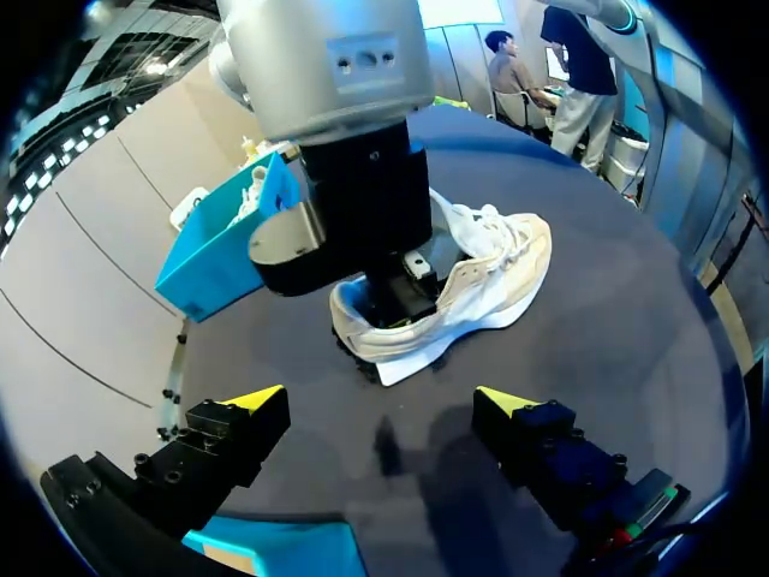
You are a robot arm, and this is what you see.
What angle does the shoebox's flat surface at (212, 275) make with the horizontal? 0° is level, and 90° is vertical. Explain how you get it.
Normal (right, down, forward): x=0.29, y=0.72, z=-0.63
Up: x=-0.29, y=-0.57, z=-0.77
Result: 89°
